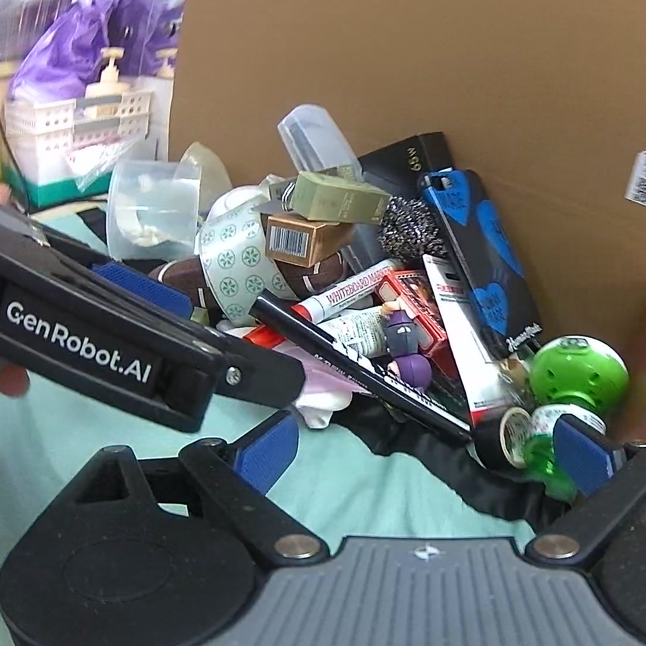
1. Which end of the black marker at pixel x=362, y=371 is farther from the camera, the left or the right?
The right end.
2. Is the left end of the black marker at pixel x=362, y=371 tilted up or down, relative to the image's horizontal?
Up.
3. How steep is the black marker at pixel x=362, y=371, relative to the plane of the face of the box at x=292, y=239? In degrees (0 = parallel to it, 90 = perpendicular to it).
12°.
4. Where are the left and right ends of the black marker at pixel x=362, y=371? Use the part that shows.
x=255, y=300 and x=471, y=438
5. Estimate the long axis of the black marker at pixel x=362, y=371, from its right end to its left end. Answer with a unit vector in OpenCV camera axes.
(-0.83, -0.55, -0.10)
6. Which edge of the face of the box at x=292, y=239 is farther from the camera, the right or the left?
The left edge.
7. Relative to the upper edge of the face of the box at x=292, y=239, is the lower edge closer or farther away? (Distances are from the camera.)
Farther away.
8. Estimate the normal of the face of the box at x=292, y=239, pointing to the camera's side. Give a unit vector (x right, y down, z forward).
(-0.37, 0.32, -0.87)
